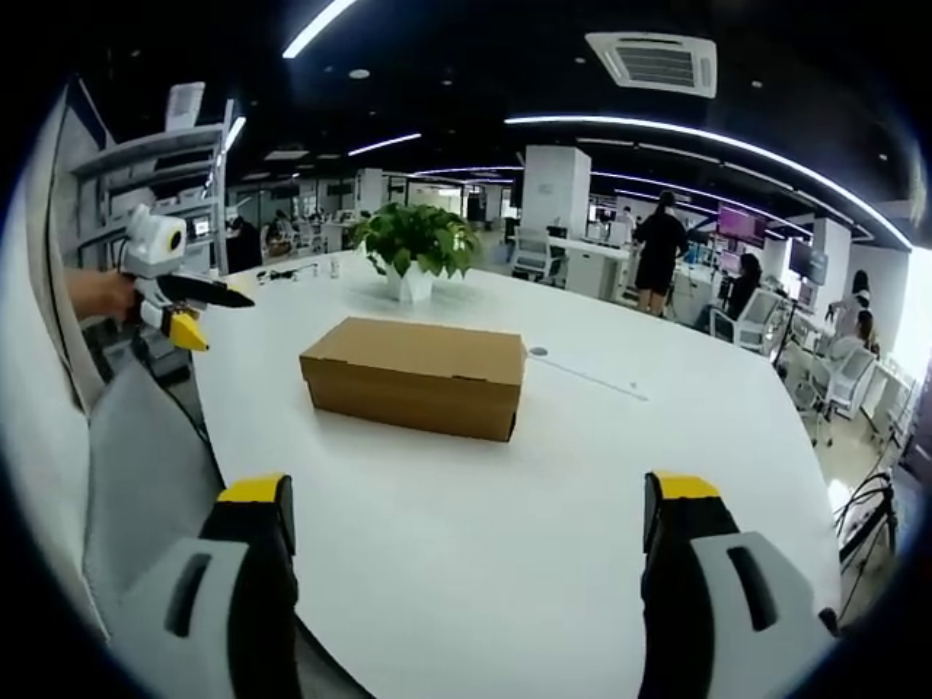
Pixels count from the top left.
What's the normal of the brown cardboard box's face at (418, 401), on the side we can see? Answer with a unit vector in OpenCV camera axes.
(-0.15, 0.45, -0.88)
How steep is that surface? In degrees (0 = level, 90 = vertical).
88 degrees.
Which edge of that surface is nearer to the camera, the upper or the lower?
Upper.
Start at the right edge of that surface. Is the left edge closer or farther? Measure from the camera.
Farther.
